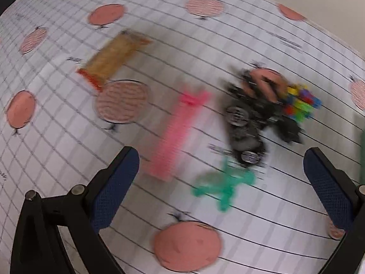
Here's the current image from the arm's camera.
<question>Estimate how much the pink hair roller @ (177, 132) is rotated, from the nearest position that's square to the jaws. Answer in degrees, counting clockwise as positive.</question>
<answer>25</answer>
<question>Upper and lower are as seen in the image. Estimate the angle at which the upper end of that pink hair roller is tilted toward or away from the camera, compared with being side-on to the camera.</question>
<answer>Away by 15 deg</answer>
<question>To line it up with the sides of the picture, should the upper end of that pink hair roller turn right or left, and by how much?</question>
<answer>Turn it left by 23 deg</answer>
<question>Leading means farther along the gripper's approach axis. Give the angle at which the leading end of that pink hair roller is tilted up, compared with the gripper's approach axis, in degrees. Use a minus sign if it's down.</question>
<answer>44</answer>
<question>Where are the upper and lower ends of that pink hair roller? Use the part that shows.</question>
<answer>(197, 85) and (157, 178)</answer>
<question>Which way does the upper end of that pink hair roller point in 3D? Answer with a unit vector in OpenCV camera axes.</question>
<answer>x=0.38, y=-0.90, z=0.23</answer>
